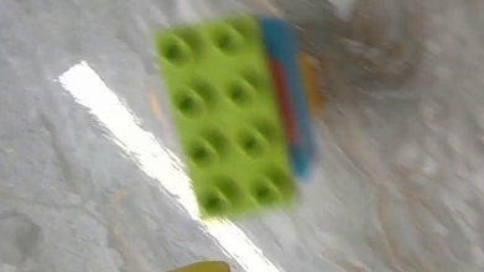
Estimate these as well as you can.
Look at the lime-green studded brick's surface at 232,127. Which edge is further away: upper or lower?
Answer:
Lower.
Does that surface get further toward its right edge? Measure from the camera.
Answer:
No.
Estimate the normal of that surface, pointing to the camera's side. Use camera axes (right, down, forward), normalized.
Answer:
x=-0.21, y=0.19, z=-0.96
